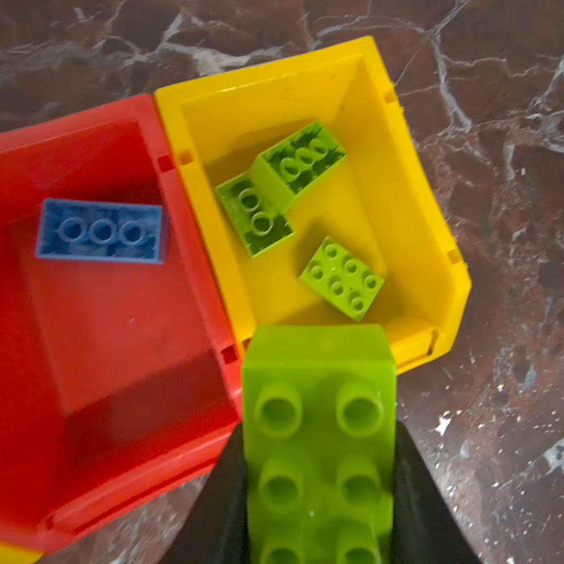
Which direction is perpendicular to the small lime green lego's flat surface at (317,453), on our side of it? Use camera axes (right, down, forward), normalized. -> [-0.07, 0.22, -0.97]
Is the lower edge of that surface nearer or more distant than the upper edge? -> More distant.
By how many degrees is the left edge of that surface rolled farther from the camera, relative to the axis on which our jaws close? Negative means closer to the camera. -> -1
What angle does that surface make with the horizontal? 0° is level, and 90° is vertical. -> 17 degrees.
